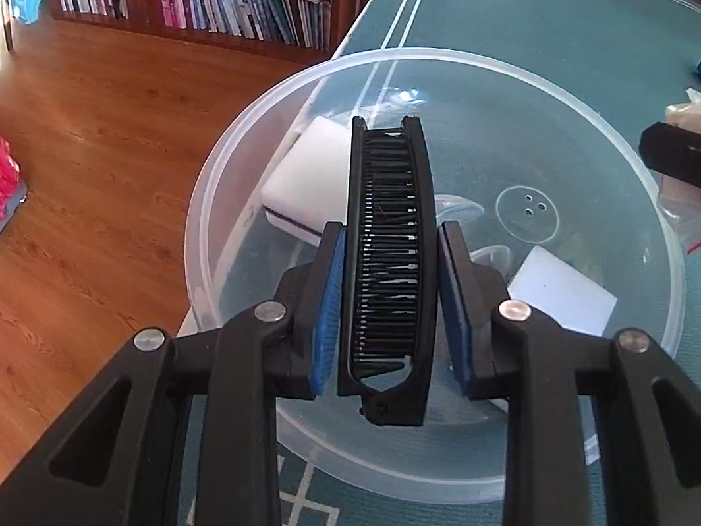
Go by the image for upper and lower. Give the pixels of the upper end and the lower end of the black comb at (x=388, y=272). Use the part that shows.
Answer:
(x=394, y=116) and (x=383, y=425)
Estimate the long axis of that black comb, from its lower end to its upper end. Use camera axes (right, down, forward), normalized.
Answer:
[0.08, -0.93, 0.35]
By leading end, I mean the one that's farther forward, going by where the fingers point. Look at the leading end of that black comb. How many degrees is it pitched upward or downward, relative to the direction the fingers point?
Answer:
up by 35 degrees
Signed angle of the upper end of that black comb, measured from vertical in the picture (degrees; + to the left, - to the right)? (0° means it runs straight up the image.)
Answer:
-2
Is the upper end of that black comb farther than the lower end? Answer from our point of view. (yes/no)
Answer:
yes
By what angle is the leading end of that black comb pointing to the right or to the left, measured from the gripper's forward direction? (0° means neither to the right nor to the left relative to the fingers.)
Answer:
right by 2 degrees
